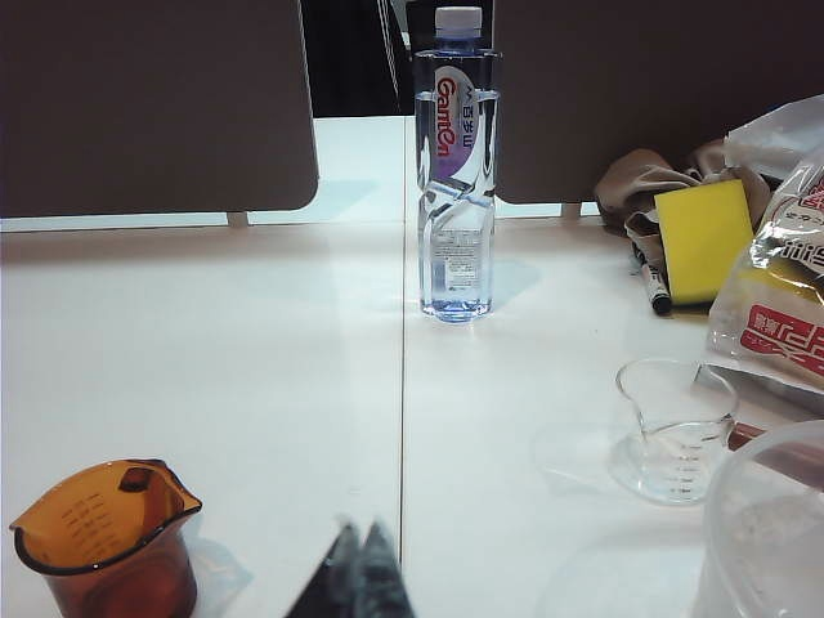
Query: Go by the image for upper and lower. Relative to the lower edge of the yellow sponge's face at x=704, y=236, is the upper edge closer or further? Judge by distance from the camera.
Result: Further.
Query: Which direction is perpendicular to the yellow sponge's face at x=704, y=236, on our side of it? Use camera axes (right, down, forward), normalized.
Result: (-0.48, -0.34, -0.81)
